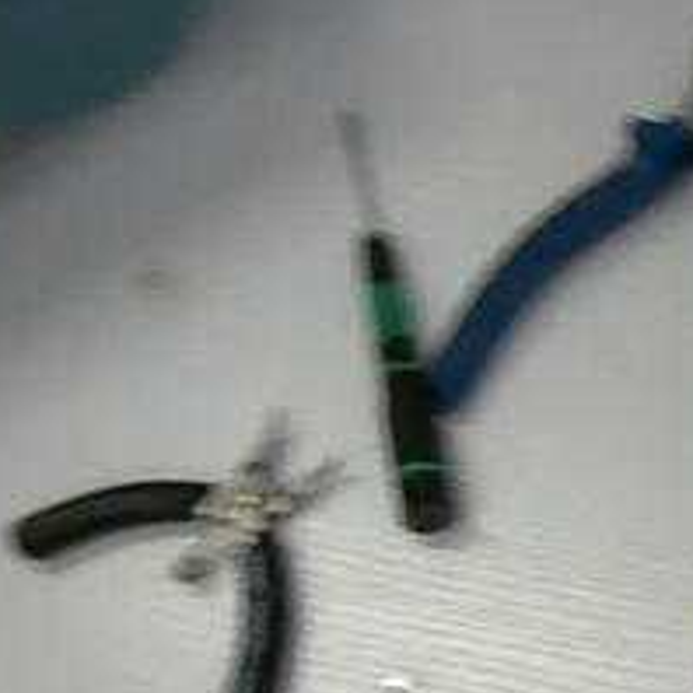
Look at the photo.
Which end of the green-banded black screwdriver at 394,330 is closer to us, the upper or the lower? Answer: the lower end
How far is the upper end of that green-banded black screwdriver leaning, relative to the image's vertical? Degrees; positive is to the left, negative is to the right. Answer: 11
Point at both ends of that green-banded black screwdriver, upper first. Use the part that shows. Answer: 351,112 and 435,532
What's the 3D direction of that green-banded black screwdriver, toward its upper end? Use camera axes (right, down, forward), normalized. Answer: [-0.12, -0.78, 0.62]
